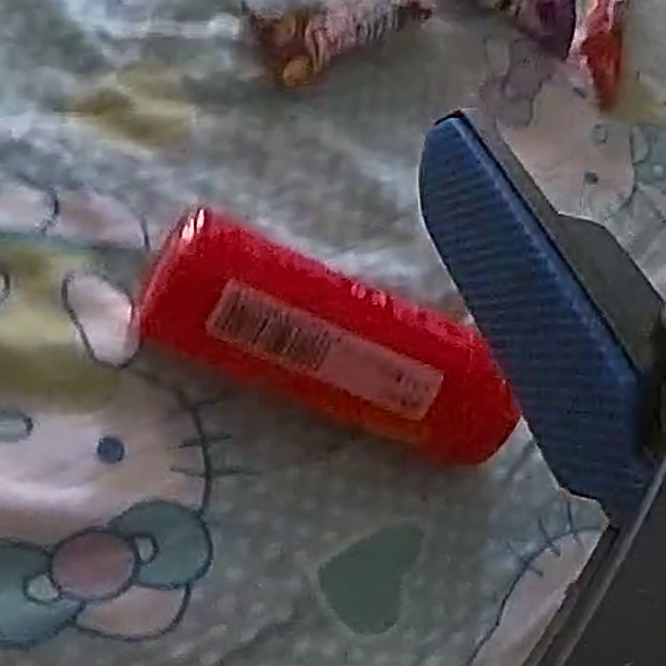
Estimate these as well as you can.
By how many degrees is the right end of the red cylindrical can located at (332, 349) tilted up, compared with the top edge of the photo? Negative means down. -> -25
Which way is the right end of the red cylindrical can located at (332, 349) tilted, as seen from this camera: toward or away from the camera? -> away
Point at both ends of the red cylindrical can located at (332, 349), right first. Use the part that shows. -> (515, 429) and (151, 258)
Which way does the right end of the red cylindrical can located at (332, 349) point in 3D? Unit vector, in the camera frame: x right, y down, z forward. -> (0.84, 0.44, 0.32)
